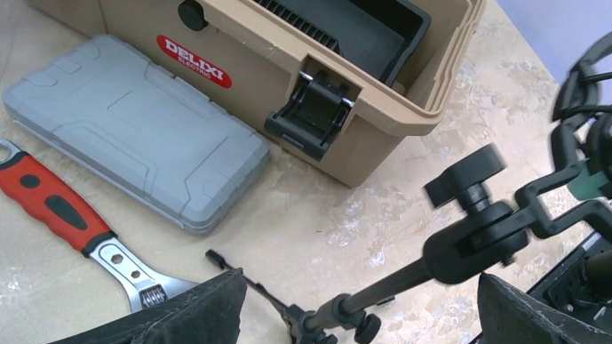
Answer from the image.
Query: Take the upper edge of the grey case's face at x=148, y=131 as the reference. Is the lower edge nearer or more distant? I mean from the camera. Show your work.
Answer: Normal (right, down, forward): [0.23, -0.47, -0.85]
Result: nearer
